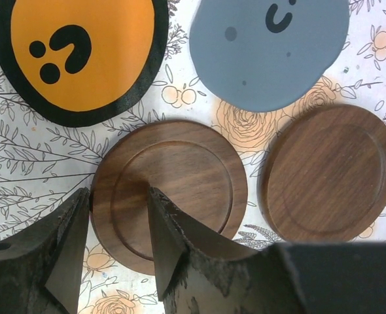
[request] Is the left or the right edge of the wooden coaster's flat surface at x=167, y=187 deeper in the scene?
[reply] right
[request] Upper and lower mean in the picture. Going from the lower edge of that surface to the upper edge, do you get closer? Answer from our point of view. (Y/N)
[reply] Y
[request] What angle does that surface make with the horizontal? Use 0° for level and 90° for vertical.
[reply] 1 degree
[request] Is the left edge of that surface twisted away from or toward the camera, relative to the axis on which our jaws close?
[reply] toward
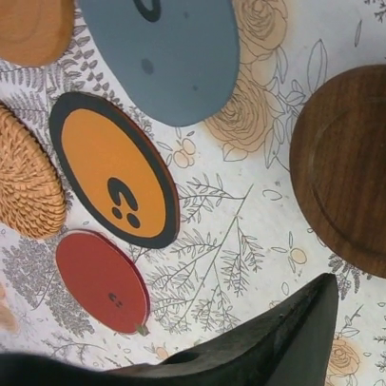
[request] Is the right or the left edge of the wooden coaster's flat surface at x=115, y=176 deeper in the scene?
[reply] left
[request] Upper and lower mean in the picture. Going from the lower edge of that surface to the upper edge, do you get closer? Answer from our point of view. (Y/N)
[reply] Y
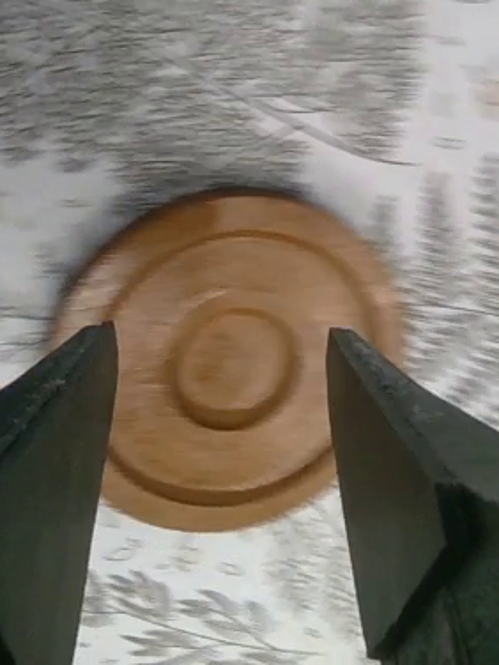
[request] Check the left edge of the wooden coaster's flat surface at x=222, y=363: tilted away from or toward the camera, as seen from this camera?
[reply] toward
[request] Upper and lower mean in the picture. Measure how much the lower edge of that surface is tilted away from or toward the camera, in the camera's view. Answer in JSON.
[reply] {"direction": "away", "degrees": 25}
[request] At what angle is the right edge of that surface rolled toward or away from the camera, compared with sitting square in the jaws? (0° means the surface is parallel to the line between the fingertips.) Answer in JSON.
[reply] {"direction": "away", "degrees": 14}
